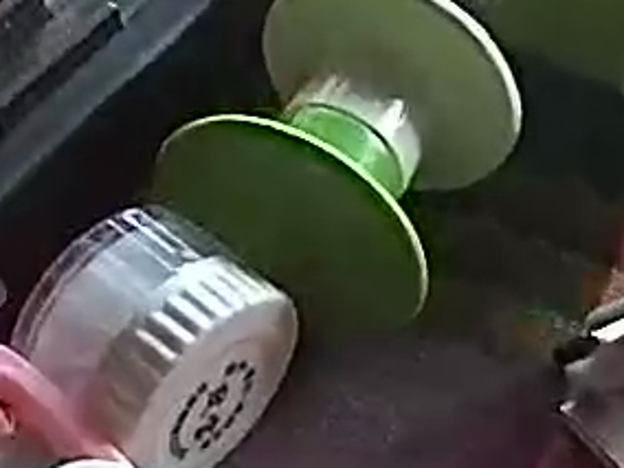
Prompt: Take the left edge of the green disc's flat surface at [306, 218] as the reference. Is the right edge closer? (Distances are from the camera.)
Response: Yes.

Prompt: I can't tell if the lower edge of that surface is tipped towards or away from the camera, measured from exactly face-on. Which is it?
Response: Away.

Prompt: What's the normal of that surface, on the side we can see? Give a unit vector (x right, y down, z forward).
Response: (-0.37, 0.56, -0.75)

